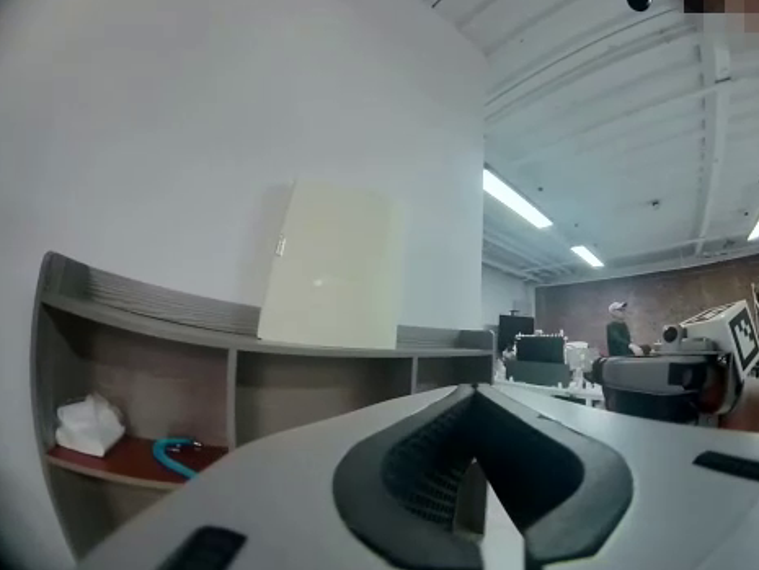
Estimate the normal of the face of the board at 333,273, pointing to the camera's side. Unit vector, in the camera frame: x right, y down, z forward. x=0.32, y=-0.12, z=-0.94
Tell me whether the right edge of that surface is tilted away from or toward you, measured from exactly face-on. Away.
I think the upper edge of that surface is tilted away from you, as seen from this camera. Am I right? Yep.
